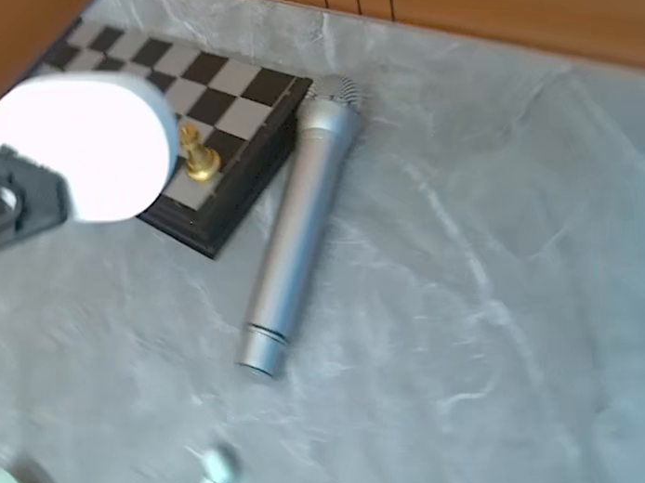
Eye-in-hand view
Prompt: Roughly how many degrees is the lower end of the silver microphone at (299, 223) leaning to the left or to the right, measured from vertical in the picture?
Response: To the left by 17°.

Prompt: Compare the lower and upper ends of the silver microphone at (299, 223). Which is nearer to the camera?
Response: The lower end.

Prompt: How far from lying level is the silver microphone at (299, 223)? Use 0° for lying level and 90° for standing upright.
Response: 3°.

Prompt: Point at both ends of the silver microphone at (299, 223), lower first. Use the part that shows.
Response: (255, 370) and (343, 77)

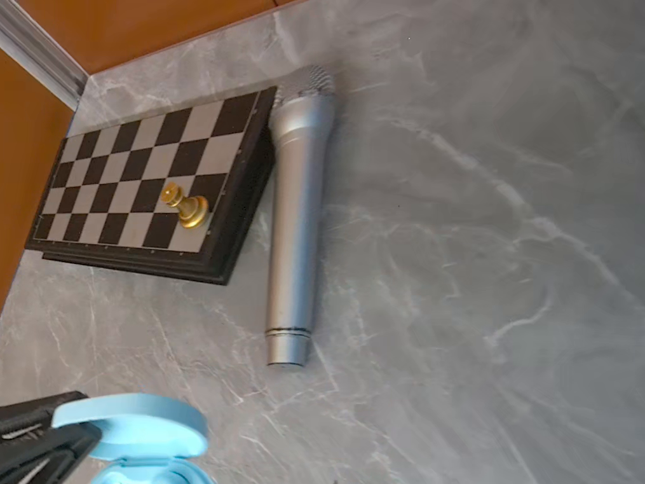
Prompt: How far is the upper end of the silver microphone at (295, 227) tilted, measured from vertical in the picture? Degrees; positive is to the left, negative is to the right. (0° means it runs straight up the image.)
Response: -4

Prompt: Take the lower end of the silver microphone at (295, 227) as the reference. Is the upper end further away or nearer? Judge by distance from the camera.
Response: Further away.

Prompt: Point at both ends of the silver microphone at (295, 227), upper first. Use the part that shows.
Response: (305, 67) and (286, 364)

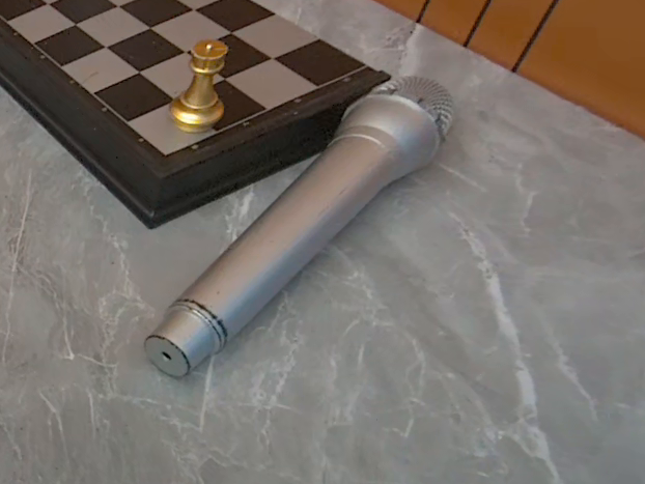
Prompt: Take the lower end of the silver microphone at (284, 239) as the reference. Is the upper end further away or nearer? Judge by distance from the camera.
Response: Further away.

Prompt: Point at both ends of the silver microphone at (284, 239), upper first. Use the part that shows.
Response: (436, 80) and (160, 369)

